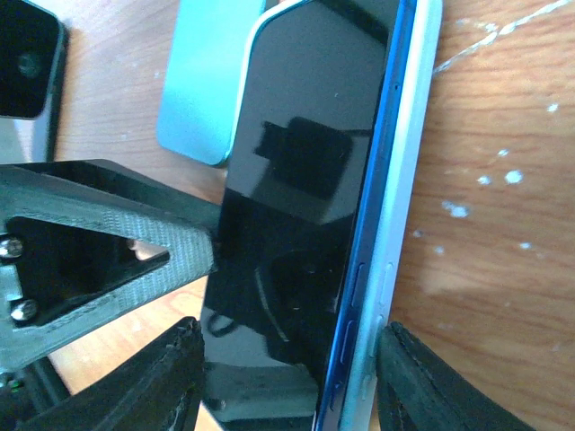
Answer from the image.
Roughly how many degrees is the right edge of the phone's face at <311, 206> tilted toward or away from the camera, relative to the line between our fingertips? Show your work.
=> Normal (right, down, forward): [-0.70, -0.06, -0.71]
Line between the fingertips: [1.00, -0.01, -0.02]
Result: 43° toward
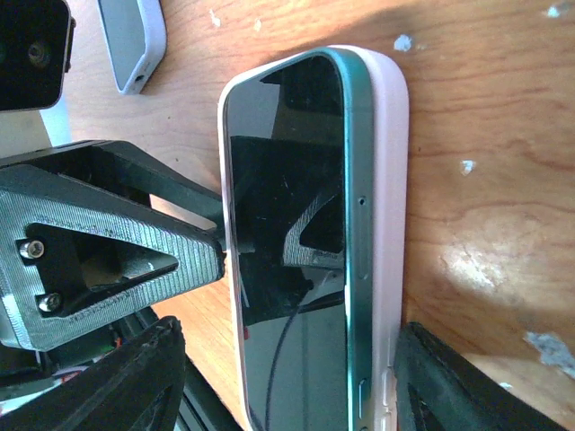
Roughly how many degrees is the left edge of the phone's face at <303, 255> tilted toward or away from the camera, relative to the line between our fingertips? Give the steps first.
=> Normal (right, down, forward): [-0.79, 0.17, -0.58]
Line between the fingertips: [1.00, -0.01, -0.02]
Result: 52° away
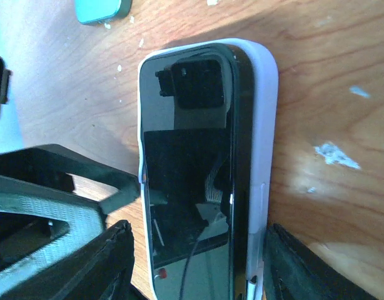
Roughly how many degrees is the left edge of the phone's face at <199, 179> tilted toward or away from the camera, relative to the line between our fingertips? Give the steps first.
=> Normal (right, down, forward): [-0.74, 0.16, -0.65]
Line between the fingertips: [1.00, -0.01, -0.04]
Result: 46° away
